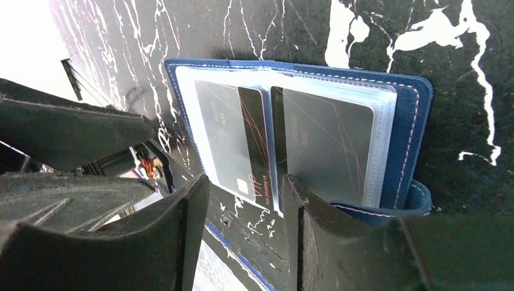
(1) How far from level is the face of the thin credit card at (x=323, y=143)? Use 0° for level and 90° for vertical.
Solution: 2 deg.
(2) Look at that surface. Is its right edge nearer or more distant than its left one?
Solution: Nearer.
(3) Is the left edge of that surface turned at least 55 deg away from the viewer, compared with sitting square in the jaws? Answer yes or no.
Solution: No.
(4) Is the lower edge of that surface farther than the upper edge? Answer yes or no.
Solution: Yes.
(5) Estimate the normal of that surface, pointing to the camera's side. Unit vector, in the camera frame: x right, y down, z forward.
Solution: x=-0.69, y=0.41, z=-0.59
